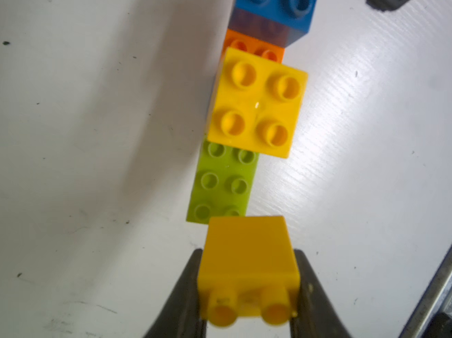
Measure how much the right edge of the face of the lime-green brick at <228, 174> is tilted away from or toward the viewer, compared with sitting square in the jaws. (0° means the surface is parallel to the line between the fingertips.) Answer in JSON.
{"direction": "away", "degrees": 7}
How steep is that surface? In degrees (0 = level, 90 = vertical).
5°.
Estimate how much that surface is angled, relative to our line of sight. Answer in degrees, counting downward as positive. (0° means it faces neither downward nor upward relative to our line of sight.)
15
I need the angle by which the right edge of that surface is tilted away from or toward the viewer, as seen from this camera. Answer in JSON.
{"direction": "away", "degrees": 2}
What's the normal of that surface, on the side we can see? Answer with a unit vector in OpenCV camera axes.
x=0.03, y=0.24, z=-0.97
